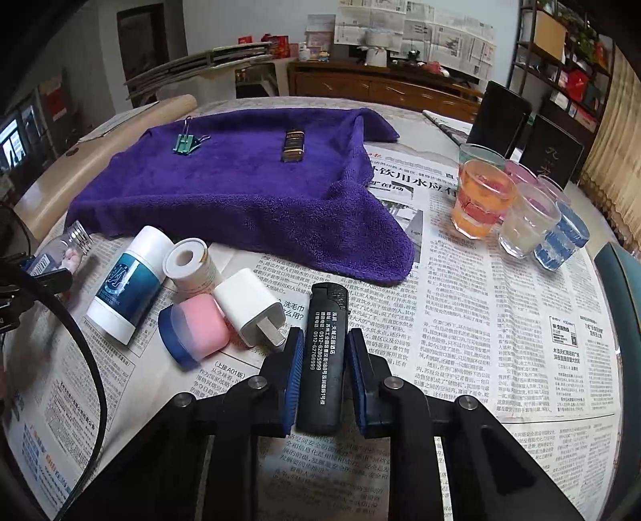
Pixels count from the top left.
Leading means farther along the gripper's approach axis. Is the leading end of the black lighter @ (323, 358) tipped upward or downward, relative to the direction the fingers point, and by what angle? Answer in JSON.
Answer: {"direction": "up", "degrees": 39}
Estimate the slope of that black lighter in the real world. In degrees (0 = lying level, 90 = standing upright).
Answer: 0°
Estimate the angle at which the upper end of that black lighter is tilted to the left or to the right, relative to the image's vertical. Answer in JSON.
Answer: {"direction": "right", "degrees": 6}
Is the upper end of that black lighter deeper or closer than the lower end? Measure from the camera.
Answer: deeper
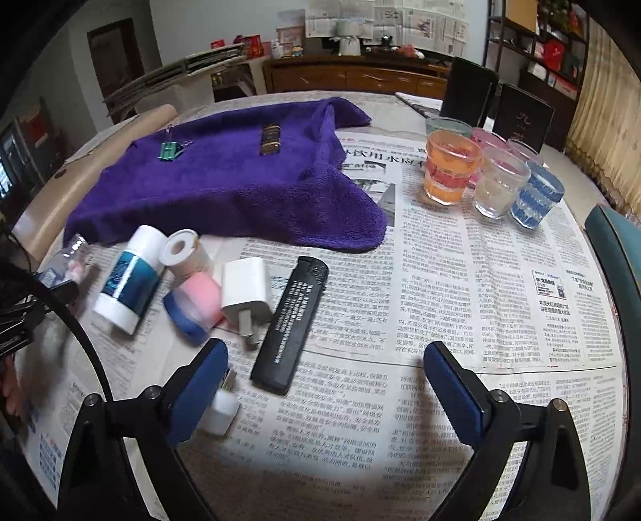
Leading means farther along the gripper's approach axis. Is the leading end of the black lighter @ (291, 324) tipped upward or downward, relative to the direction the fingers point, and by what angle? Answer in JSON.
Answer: {"direction": "up", "degrees": 42}
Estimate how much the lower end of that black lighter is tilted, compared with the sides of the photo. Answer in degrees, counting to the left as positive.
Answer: 20
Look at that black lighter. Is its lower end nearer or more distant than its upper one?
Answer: nearer
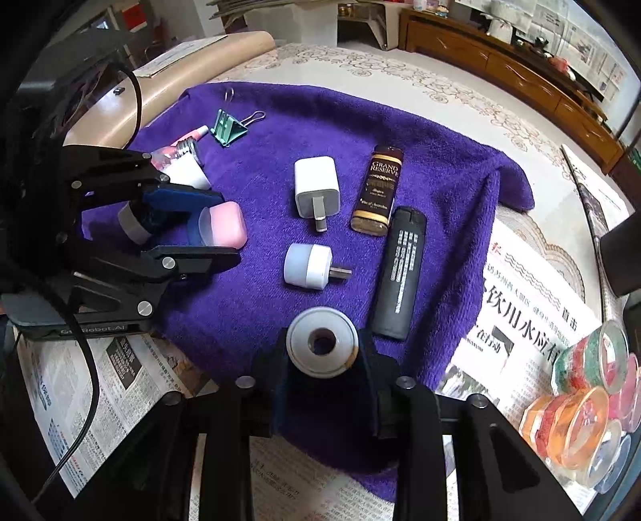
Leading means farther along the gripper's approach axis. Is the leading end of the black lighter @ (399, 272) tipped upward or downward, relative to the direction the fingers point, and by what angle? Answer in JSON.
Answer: {"direction": "up", "degrees": 56}
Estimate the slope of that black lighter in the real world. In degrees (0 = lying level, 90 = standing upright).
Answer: 1°
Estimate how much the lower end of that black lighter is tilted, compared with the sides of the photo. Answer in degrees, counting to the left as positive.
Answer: 10
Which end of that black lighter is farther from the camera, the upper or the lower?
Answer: the upper end
